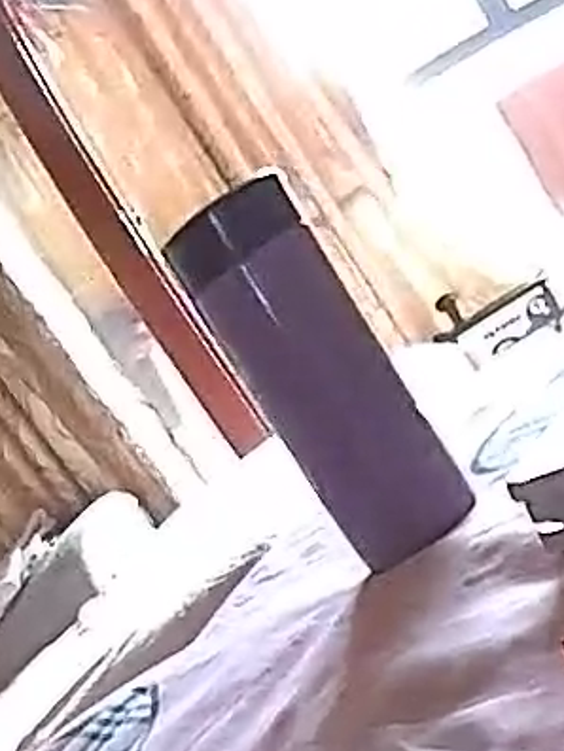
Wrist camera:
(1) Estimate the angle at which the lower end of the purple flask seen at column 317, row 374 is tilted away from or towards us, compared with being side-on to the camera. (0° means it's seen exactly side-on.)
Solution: 0 degrees
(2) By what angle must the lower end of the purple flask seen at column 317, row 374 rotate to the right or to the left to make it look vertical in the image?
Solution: turn it left by 31 degrees
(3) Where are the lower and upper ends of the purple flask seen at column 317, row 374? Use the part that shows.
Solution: column 426, row 550 and column 216, row 198
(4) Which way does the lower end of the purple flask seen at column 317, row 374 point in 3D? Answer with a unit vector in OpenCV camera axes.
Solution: (0.55, 0.84, -0.02)
